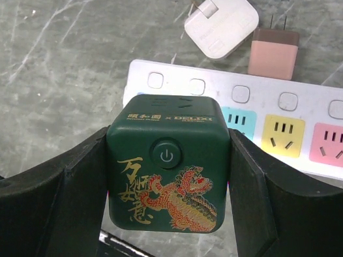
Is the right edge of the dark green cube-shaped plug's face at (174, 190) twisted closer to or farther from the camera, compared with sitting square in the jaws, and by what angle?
Closer by 4°.
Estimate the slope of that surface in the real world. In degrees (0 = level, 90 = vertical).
14°.
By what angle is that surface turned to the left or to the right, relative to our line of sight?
Left by 7°.
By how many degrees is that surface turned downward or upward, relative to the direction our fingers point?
Up by 39°.
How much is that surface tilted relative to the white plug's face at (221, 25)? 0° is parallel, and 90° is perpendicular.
15°.
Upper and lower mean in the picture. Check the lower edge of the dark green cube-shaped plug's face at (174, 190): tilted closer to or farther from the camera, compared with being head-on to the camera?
Farther.
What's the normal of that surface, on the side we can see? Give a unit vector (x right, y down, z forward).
[-0.11, 0.28, -0.95]
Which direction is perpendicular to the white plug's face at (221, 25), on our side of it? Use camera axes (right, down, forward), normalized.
[-0.28, 0.08, -0.96]
